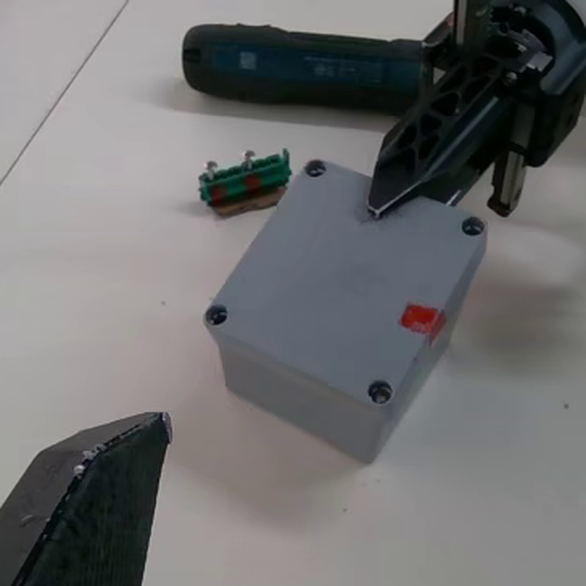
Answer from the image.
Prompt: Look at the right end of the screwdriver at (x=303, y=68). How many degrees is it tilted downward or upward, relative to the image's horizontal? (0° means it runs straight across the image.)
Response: Down by 5°

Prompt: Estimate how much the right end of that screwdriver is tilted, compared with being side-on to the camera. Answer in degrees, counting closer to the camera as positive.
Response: 5

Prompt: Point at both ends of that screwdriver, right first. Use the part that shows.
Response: (x=422, y=80) and (x=182, y=57)

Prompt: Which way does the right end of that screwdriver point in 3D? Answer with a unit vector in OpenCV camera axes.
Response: x=0.99, y=0.09, z=-0.08

